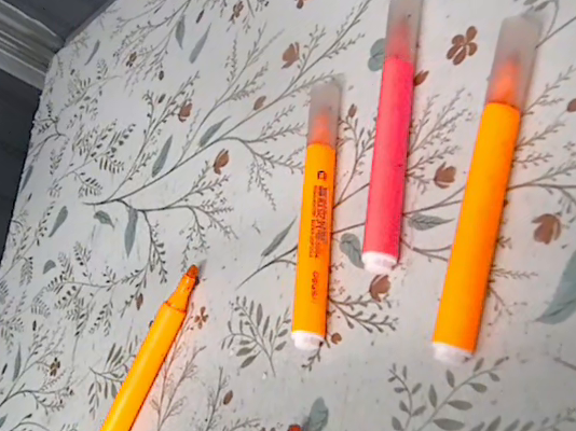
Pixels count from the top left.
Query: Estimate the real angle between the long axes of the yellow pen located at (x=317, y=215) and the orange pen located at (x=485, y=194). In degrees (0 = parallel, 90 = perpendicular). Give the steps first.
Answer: Ends: upper (x=326, y=78); lower (x=307, y=351)
Axis, lower to upper (right, down, forward): [0.08, -0.90, 0.44]
Other ends: upper (x=522, y=16); lower (x=449, y=363)
Other axis, lower to upper: [0.26, -0.93, 0.26]
Result: 15°.
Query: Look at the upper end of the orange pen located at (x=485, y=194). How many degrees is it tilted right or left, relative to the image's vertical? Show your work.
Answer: Ends: upper (x=522, y=16); lower (x=449, y=363)
Result: Right by 12°.
